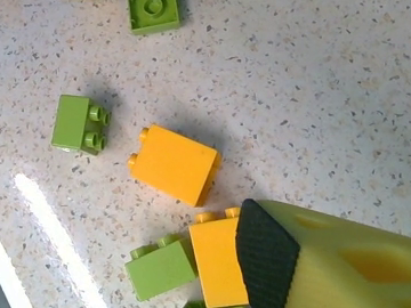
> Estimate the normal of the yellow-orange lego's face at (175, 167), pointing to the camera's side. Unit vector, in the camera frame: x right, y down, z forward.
(-0.11, -0.11, -0.99)
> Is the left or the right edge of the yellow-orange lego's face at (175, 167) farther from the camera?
left
